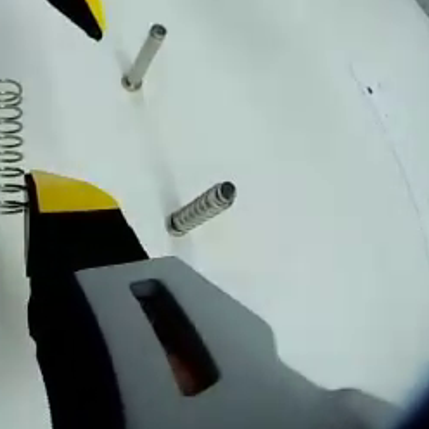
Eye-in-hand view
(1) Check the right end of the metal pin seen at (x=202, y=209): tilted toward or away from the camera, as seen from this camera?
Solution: toward
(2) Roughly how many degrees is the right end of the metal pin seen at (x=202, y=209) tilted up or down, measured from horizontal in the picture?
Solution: up by 32°
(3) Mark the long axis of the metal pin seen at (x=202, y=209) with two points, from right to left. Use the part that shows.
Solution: (x=235, y=187) and (x=168, y=229)
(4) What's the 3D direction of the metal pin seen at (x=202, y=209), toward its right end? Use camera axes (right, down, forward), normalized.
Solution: (0.55, -0.29, -0.78)
